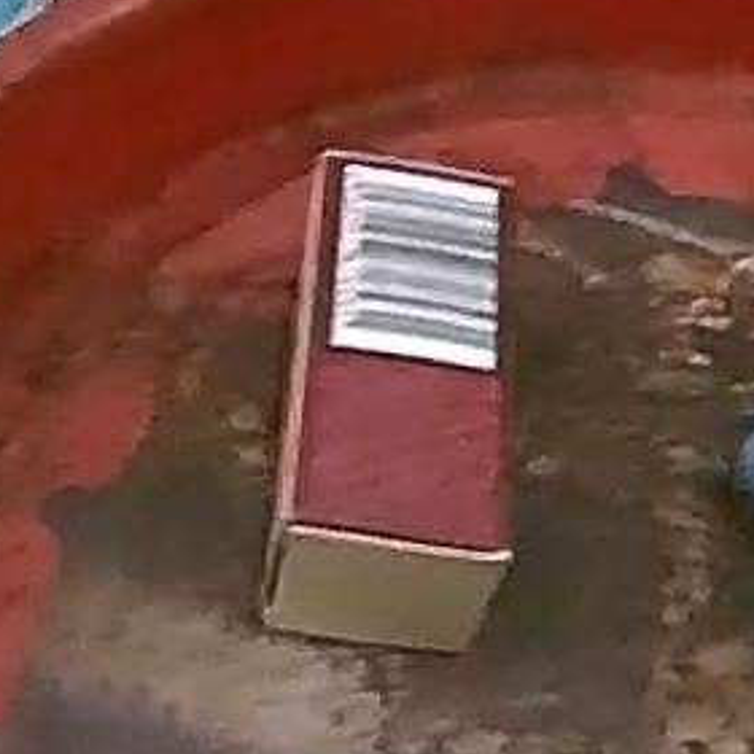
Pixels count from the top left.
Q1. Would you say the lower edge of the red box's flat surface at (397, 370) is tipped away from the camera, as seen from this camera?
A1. no

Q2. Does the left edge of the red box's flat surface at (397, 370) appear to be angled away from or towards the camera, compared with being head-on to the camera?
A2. towards the camera

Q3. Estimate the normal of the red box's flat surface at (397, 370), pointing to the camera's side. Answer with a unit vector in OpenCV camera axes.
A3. [0.18, -0.54, -0.82]

